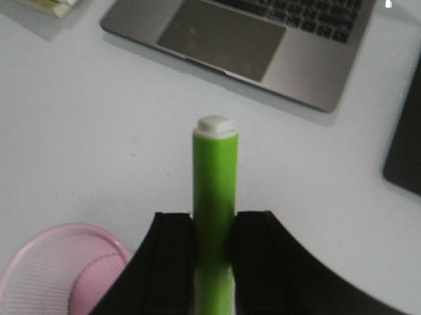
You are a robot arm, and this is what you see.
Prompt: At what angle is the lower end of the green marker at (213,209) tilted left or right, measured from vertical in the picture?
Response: 1 deg left

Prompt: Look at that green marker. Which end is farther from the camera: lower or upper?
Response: lower

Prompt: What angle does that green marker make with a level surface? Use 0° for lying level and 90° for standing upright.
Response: 45 deg

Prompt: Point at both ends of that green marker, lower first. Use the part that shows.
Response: (212,314) and (214,116)

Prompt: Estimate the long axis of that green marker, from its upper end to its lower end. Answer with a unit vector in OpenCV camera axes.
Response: x=-0.01, y=0.93, z=0.36

